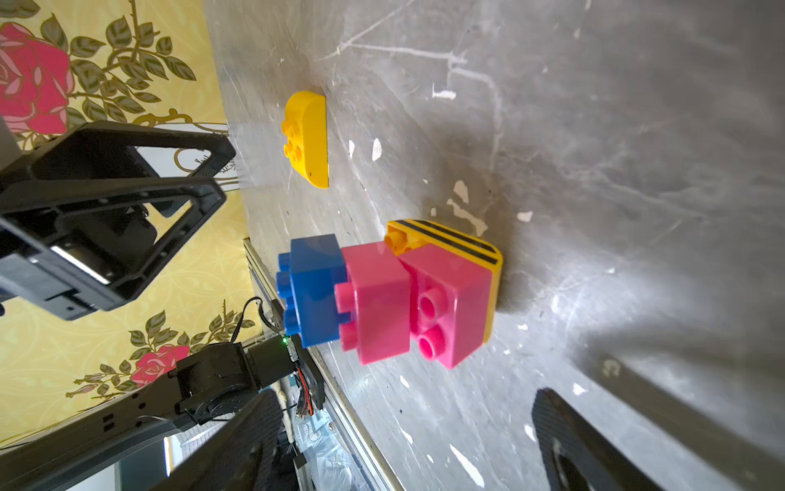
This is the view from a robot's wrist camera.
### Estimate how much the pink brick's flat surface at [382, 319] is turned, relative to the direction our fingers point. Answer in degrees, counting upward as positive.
5

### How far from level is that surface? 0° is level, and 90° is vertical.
70 degrees

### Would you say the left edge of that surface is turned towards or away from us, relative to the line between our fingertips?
Towards

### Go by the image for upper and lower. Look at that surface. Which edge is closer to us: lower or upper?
Upper

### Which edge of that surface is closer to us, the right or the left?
Left

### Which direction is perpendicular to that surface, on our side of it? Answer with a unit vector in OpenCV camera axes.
[0.31, 0.34, -0.89]

